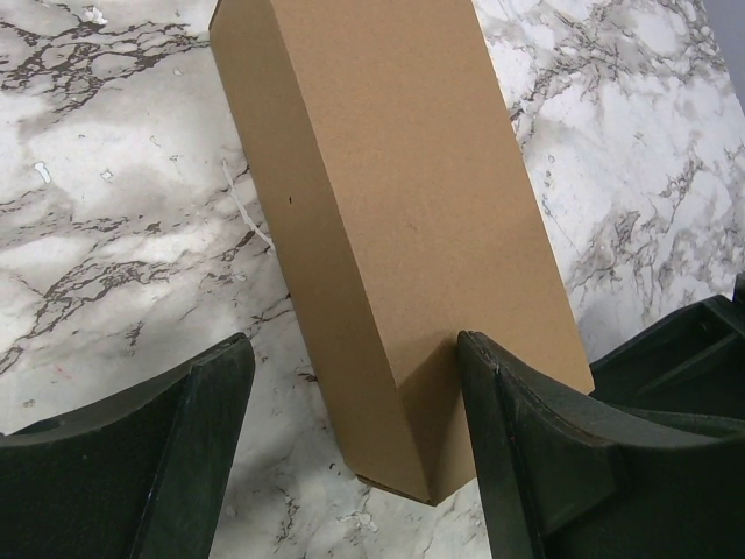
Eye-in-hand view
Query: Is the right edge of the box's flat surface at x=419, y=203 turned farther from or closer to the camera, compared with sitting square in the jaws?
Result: farther from the camera
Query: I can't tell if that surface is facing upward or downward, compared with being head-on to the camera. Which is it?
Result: upward
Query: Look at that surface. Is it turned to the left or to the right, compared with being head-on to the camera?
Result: to the right
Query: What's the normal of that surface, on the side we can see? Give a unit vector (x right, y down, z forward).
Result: (0.51, -0.16, -0.84)
